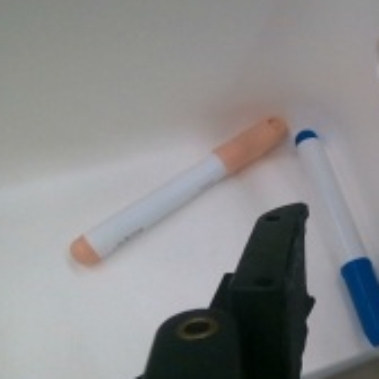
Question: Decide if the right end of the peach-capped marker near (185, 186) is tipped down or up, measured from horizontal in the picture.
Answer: up

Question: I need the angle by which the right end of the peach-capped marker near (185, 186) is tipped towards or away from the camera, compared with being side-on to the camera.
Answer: 4 deg away

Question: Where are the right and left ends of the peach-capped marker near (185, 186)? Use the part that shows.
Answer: (285, 122) and (74, 258)

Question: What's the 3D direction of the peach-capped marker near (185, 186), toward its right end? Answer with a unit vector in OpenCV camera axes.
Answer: (0.83, -0.56, 0.07)

